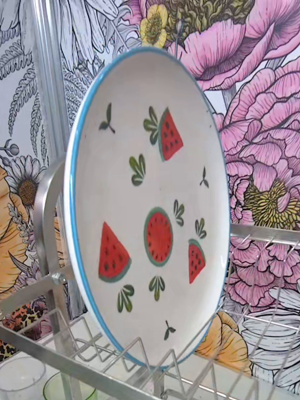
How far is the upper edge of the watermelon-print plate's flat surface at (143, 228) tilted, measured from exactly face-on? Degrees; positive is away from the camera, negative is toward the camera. 5
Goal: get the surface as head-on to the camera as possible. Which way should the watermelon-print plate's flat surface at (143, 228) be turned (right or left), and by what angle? Turn it 54° left
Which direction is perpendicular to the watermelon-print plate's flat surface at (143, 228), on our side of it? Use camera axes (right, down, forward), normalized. (0.82, -0.09, -0.57)
